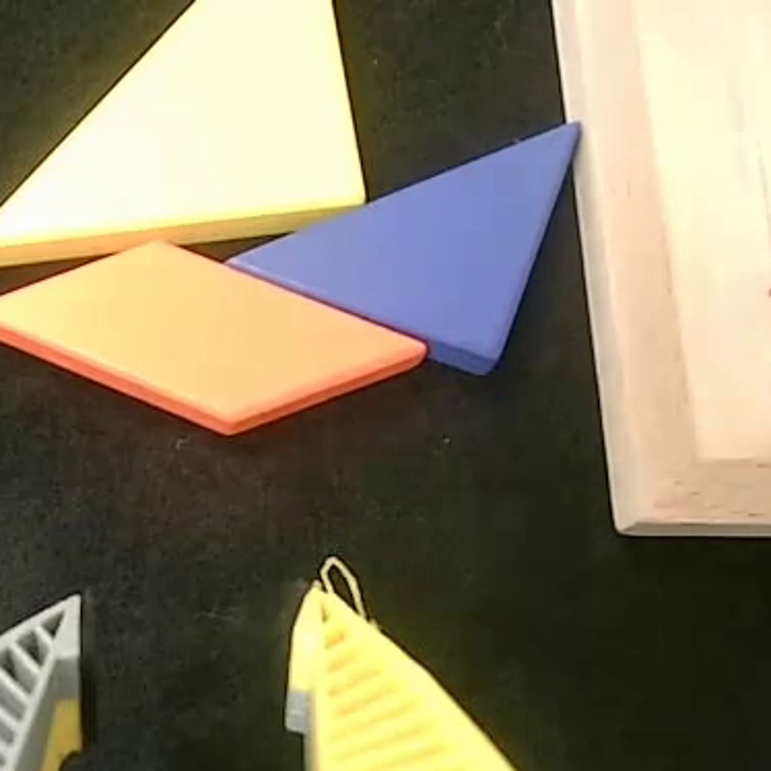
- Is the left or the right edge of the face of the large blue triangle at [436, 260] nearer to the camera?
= The left edge.
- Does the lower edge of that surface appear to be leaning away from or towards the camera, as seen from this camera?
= Towards the camera.
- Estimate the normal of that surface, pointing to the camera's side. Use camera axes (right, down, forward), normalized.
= [0.16, -0.44, -0.88]
